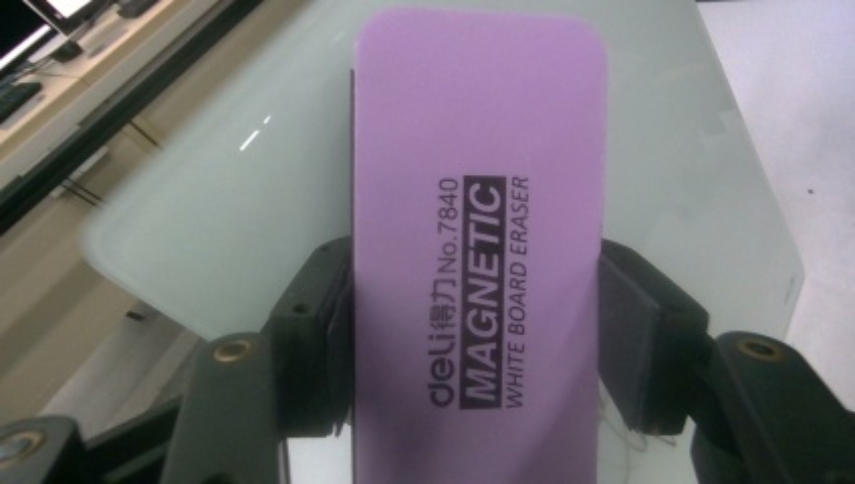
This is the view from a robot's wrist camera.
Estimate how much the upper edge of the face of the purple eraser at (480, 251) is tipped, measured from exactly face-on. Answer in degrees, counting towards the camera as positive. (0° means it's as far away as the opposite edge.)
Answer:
4
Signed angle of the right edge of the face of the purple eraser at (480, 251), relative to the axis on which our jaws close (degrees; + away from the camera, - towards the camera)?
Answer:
6
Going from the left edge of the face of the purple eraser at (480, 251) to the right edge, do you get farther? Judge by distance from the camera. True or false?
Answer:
True.
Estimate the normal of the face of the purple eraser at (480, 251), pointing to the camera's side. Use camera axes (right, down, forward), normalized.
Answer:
(0.10, 0.05, -0.99)
